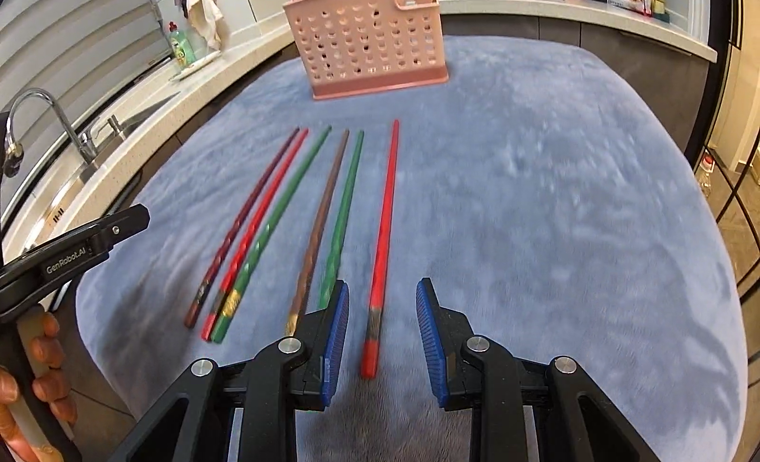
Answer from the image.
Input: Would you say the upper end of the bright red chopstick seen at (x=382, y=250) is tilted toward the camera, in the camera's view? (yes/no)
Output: no
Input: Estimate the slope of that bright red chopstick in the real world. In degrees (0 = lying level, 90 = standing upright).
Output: 1 degree
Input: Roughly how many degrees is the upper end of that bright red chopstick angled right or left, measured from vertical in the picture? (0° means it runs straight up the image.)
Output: 6 degrees right
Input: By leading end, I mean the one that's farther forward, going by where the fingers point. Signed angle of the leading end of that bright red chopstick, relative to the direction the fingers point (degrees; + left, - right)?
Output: -6
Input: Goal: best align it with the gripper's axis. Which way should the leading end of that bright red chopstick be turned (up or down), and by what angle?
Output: turn it 34 degrees down
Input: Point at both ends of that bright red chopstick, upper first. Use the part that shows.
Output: (x=397, y=119) and (x=367, y=379)
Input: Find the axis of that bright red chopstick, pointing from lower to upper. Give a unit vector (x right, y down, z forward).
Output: (0.10, -0.78, 0.62)
